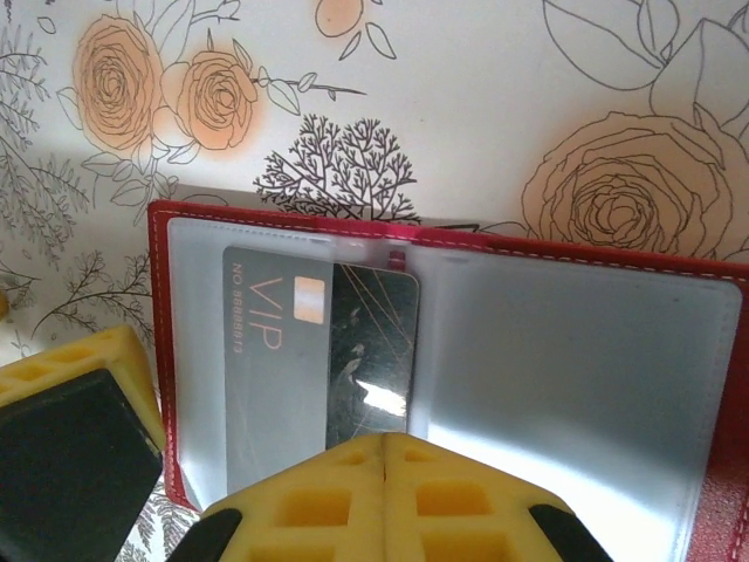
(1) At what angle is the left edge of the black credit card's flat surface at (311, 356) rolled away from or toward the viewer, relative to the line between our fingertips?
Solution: away by 25°
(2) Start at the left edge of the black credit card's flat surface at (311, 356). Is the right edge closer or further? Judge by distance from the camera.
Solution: closer
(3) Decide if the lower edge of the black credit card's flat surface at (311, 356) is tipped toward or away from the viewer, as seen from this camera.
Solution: away
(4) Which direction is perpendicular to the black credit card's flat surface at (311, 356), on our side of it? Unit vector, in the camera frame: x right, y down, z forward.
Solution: x=-0.43, y=0.19, z=-0.88
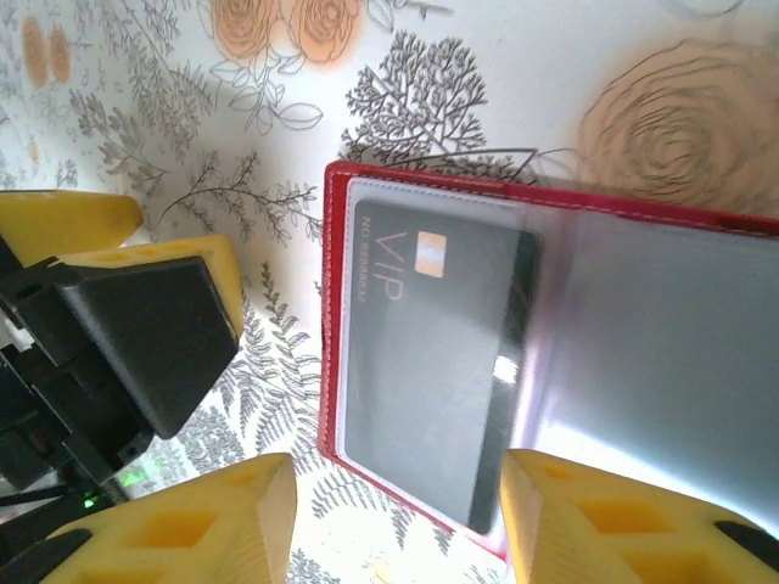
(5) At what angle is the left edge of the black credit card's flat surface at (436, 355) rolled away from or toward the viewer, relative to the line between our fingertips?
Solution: away by 39°
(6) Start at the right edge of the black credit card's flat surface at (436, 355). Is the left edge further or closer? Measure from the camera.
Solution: further
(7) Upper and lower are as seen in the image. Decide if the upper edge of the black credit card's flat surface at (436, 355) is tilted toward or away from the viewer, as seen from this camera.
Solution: toward
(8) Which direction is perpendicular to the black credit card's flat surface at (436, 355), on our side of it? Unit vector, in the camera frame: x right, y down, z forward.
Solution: x=-0.63, y=0.22, z=-0.74
